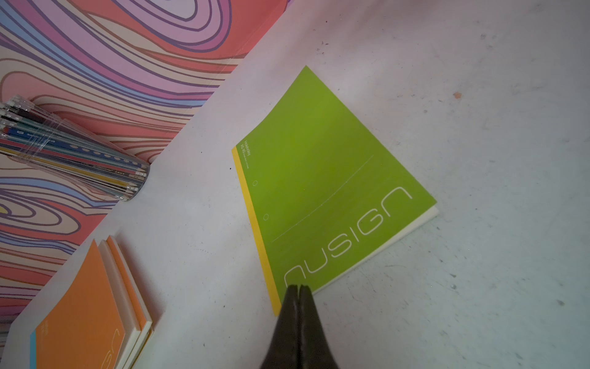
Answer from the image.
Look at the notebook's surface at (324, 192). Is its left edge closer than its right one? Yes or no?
no
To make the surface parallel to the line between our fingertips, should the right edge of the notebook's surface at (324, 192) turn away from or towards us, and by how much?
turn it 29° away from us
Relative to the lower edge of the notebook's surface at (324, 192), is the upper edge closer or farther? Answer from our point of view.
farther
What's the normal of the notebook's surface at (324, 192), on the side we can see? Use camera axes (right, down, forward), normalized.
(-0.49, -0.41, -0.77)
